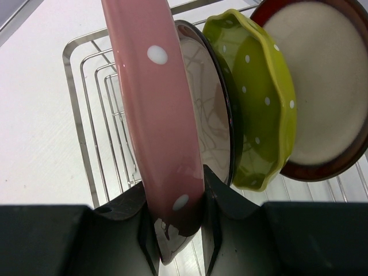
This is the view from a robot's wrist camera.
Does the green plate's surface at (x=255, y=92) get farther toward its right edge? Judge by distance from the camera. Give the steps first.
Normal (right, down, forward): (-0.95, 0.20, -0.24)
Result: no
